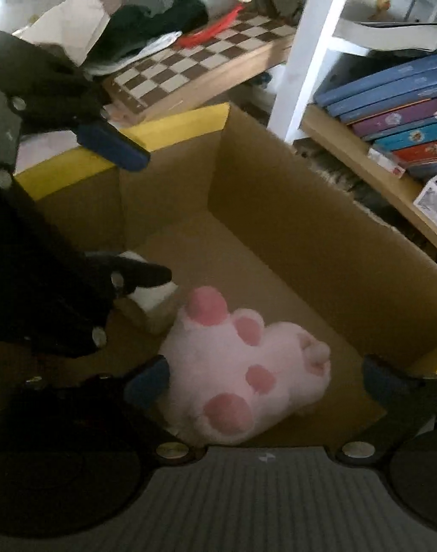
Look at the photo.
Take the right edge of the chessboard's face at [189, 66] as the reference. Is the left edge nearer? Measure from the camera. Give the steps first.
Normal (right, down, forward): (-0.22, -0.32, -0.92)
Result: no
